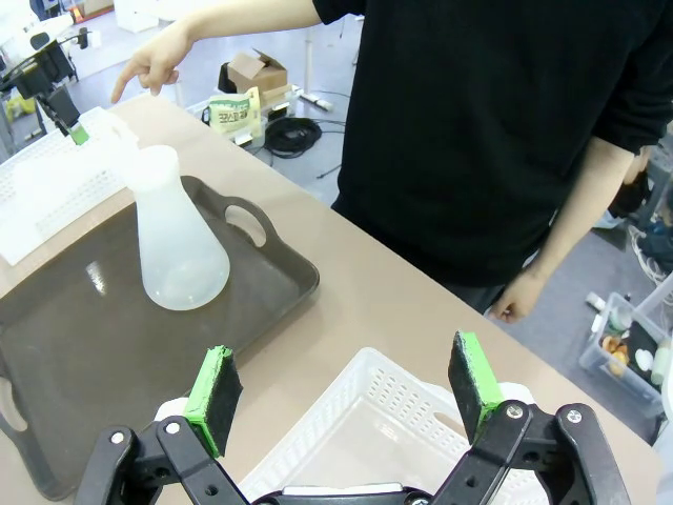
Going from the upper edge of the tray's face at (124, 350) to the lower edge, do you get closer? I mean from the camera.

Yes

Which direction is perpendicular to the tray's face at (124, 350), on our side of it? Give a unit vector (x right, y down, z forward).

(0.05, -0.64, -0.77)

